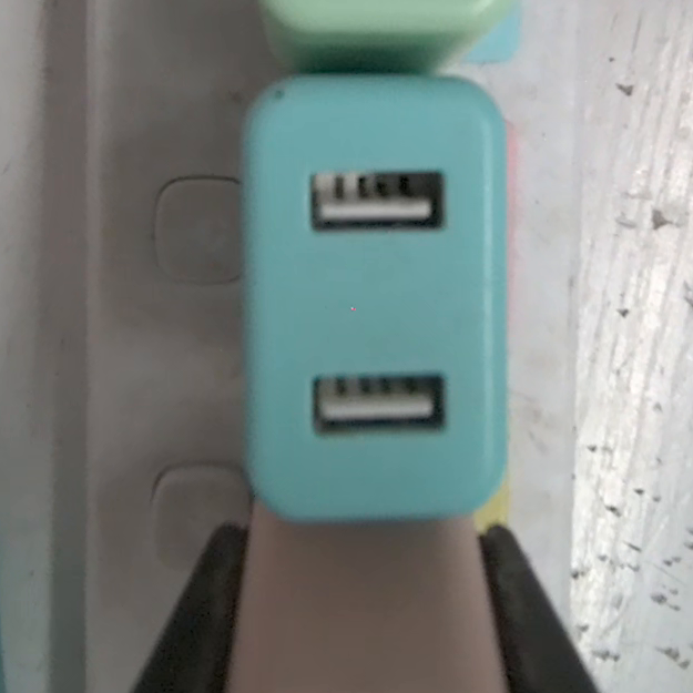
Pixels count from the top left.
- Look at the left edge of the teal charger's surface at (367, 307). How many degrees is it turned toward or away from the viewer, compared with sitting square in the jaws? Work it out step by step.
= Normal (right, down, forward): (0.04, 0.28, -0.96)
Line between the fingertips: (1.00, 0.00, -0.01)
Result: 3° toward
